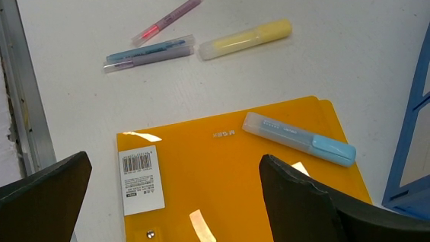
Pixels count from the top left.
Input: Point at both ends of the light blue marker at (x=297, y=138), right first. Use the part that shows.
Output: (x=356, y=159) and (x=244, y=119)
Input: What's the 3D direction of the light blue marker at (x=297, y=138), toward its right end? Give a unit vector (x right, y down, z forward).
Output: (0.92, 0.33, -0.21)
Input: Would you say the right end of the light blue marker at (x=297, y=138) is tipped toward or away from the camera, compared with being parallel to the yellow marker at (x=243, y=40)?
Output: toward
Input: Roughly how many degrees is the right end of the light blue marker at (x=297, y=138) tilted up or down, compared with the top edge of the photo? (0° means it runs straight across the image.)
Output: down by 19 deg
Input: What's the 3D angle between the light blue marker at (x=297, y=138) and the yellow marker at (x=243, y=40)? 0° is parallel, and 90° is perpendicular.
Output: 39 deg
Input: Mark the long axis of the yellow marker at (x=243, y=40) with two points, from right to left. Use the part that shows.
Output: (x=291, y=25) and (x=199, y=54)
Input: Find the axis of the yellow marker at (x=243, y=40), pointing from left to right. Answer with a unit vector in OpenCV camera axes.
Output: (0.96, -0.29, 0.03)
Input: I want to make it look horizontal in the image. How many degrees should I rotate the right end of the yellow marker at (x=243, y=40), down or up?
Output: turn it down by 17 deg
